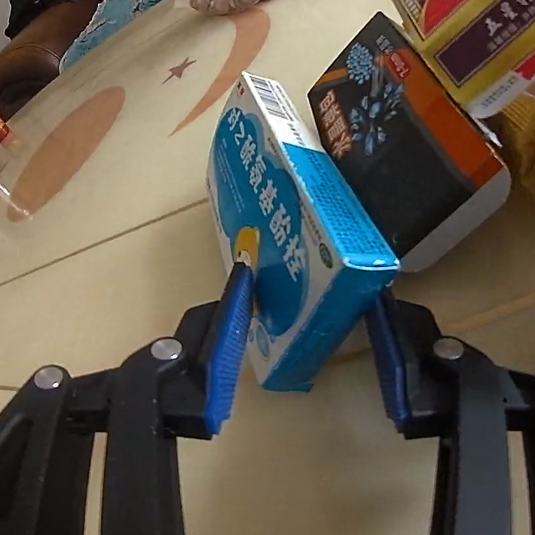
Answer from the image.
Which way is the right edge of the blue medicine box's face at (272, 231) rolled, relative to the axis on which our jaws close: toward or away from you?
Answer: Toward
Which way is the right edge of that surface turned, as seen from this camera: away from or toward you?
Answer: Toward
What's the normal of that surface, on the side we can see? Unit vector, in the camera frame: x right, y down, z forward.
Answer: (-0.86, -0.05, -0.51)
